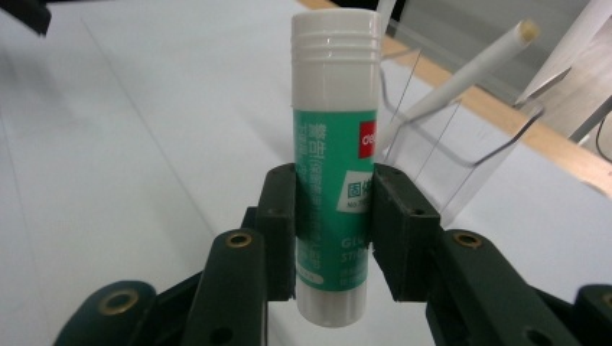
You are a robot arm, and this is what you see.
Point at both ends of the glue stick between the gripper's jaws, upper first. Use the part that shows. (x=335, y=9) and (x=331, y=326)
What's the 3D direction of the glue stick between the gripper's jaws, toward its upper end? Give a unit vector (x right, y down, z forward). [-0.01, -0.97, -0.25]
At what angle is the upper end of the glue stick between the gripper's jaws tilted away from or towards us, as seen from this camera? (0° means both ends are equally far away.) 18° towards
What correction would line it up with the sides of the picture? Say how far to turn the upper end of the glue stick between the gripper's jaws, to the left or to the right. Turn it 1° left
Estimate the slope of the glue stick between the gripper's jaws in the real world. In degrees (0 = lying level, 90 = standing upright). 56°
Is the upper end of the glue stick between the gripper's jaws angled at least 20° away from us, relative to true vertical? Yes
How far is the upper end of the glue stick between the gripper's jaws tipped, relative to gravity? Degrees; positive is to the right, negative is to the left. -17
